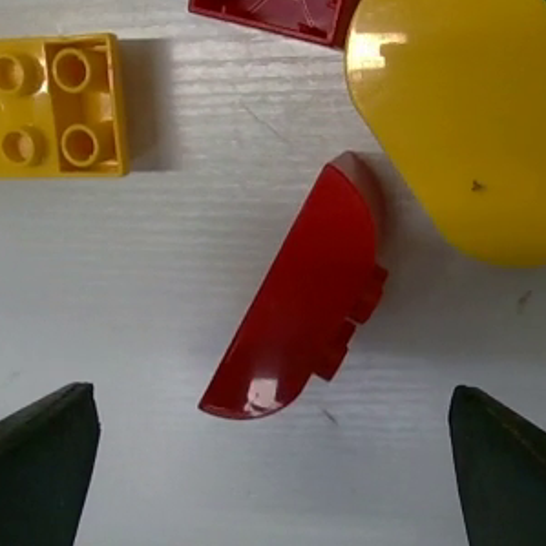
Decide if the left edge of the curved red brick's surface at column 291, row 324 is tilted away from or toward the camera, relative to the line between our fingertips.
Away.
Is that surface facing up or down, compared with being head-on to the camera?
Down.
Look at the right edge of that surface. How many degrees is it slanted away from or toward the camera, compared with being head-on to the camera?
12° toward.
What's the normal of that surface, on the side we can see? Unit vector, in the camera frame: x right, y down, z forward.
[-0.21, 0.25, -0.94]
